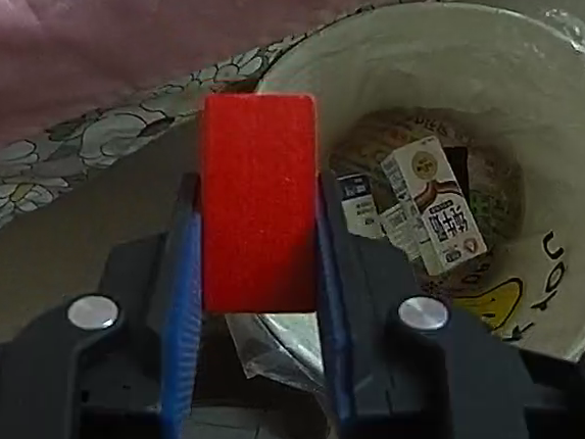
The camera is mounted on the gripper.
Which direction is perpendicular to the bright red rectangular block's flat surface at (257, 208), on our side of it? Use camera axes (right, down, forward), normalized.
x=0.10, y=0.00, z=-1.00
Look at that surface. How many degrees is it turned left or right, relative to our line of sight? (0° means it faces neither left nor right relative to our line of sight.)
2 degrees right
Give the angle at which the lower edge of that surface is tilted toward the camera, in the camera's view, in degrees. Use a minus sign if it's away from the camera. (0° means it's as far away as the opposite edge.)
1
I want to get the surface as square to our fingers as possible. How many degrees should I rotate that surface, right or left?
turn it 2 degrees left
